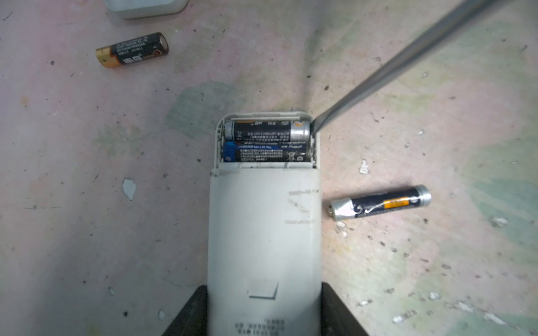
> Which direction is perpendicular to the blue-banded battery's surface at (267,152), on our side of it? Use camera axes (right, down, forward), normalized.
(-0.03, -0.11, -0.99)
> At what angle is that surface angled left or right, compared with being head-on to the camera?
2 degrees left
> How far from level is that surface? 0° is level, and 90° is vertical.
5 degrees
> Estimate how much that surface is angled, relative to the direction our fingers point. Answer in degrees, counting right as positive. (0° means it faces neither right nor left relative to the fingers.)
-5
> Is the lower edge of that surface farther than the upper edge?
Nope
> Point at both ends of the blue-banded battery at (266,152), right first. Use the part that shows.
(310,152) and (222,151)
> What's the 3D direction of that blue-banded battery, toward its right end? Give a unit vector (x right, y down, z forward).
(1.00, 0.01, -0.03)
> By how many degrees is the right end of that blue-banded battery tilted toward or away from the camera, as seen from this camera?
3 degrees toward
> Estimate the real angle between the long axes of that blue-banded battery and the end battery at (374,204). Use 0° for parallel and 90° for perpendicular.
14 degrees
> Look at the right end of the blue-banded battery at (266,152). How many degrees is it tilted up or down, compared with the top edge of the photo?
0 degrees
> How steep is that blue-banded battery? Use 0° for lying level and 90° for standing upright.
5 degrees
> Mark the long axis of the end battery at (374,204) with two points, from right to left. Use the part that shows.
(430,193) and (328,213)
